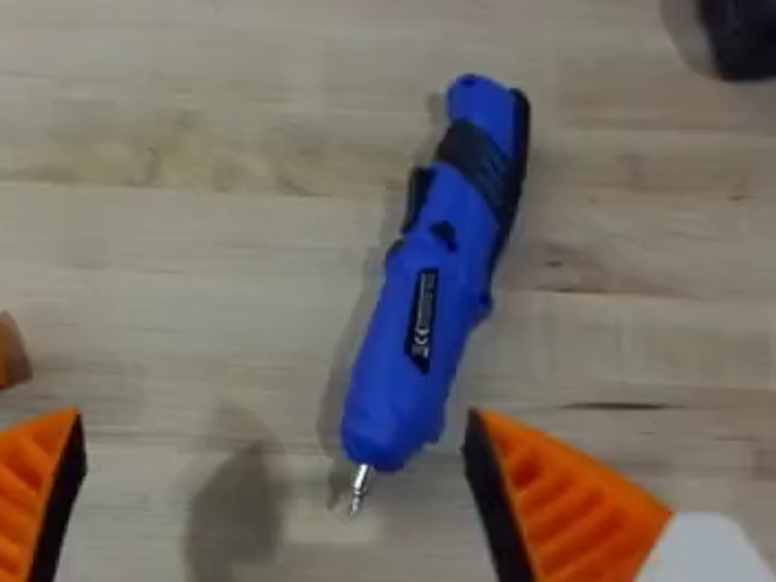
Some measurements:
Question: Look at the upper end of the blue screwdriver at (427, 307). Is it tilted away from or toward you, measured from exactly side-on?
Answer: Away

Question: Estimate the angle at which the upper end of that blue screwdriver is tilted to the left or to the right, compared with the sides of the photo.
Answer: 20° right

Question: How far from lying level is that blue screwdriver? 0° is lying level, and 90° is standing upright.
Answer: 2°

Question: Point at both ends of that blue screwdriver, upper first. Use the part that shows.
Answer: (508, 83) and (352, 512)

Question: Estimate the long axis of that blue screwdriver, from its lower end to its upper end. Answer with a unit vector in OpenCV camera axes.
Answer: (0.33, -0.89, 0.31)

